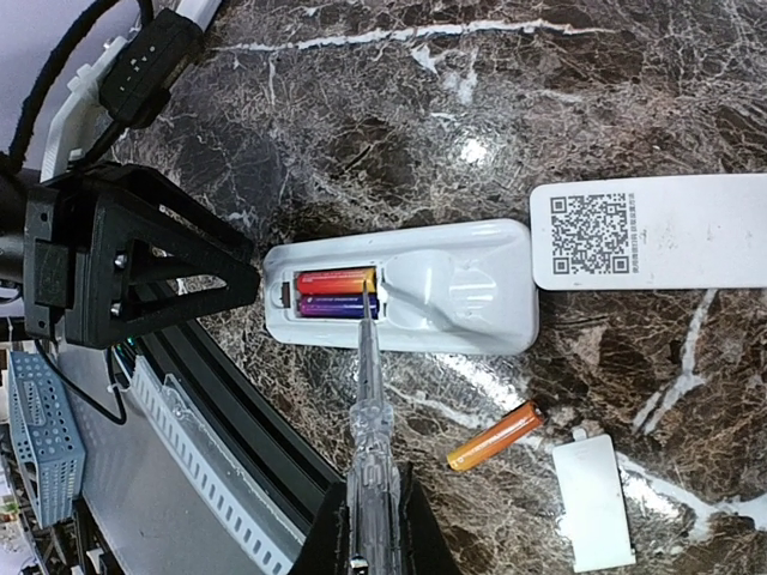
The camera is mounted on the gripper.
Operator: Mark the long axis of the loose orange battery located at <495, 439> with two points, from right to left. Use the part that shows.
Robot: <539, 409> and <449, 467>
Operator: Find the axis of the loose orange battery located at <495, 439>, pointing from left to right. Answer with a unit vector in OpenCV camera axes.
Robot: x=0.66, y=-0.65, z=-0.39
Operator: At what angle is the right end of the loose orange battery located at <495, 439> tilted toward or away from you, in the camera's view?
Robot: 24 degrees toward
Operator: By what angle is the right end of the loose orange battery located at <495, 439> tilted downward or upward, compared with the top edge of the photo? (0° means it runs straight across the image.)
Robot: 33 degrees up
